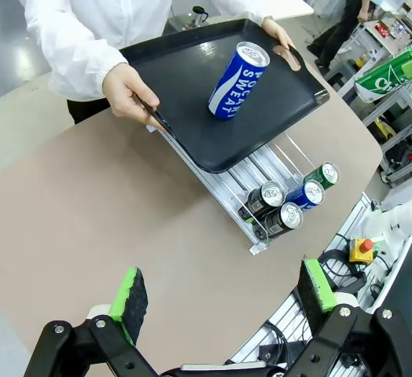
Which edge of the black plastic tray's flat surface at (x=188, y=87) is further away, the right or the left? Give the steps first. Normal (right, down, forward): [0.27, -0.36, -0.89]
Result: Right
